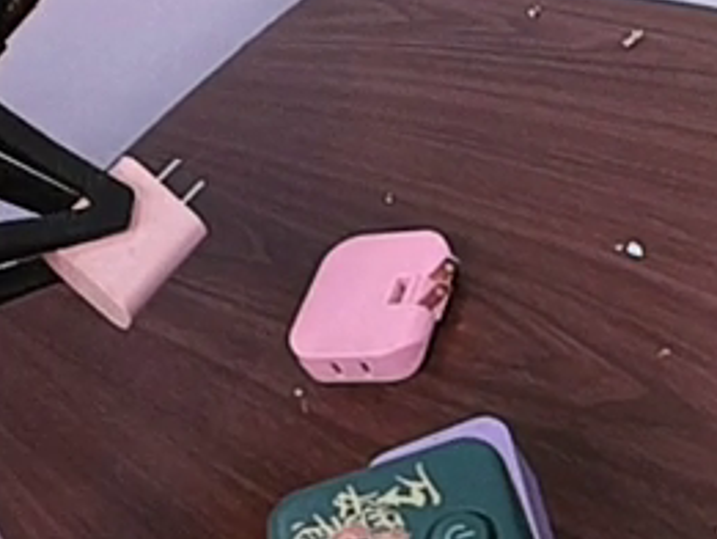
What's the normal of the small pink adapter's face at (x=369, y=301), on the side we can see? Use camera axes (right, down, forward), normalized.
x=-0.38, y=-0.68, z=-0.63
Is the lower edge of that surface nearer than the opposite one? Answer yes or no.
Yes.
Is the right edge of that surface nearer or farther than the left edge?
Nearer.
